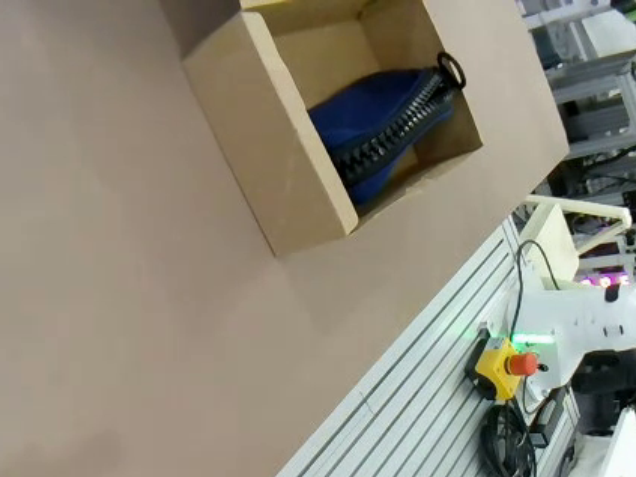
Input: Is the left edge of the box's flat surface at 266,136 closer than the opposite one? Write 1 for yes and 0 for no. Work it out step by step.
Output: Normal (right, down, forward): [-0.60, 0.43, -0.67]
Result: 0
